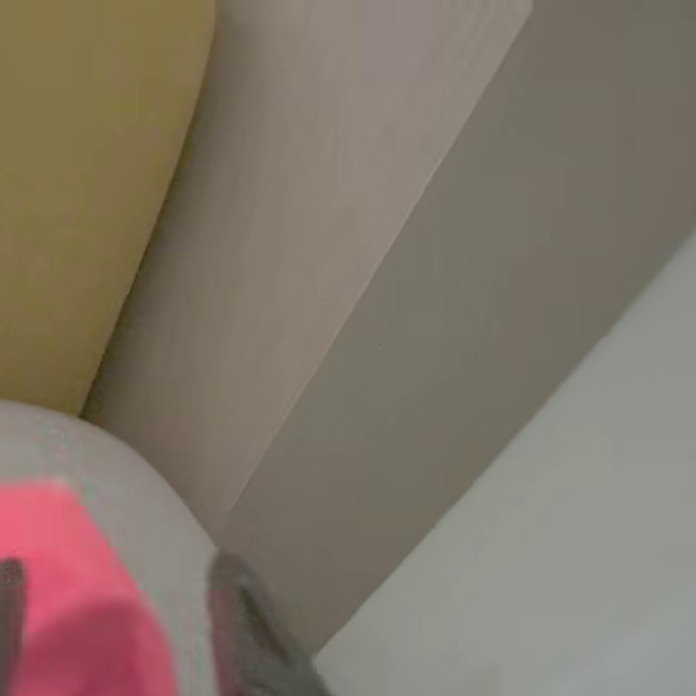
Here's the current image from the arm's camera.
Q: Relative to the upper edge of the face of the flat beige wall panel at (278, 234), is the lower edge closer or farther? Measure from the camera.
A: closer
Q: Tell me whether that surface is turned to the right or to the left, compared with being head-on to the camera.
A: left
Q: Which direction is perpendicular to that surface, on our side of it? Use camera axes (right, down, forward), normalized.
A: x=-0.61, y=-0.14, z=-0.78
